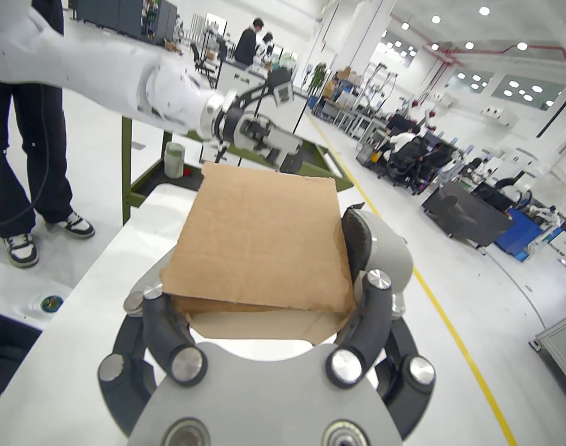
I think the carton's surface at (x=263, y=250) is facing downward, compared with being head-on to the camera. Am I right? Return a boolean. False
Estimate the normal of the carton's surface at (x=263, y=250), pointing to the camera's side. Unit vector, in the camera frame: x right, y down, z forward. x=0.11, y=-0.60, z=-0.79
